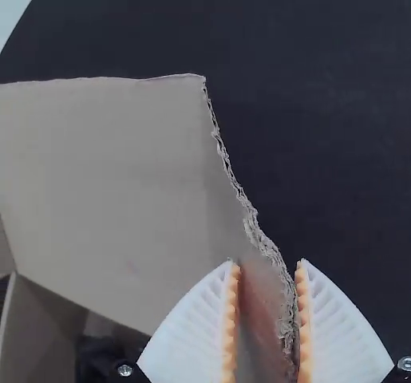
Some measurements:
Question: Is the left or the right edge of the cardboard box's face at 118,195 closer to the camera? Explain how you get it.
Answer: Normal (right, down, forward): [-0.50, 0.37, -0.78]
Result: Right

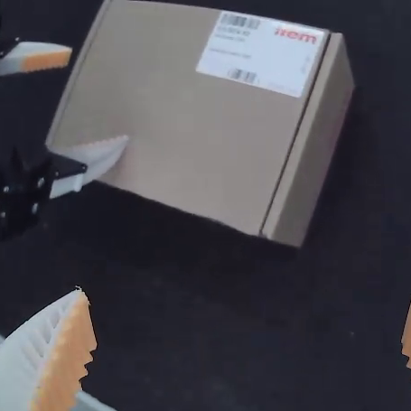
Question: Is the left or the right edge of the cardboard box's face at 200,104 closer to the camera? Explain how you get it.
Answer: Normal (right, down, forward): [-0.41, -0.12, -0.90]
Result: Right

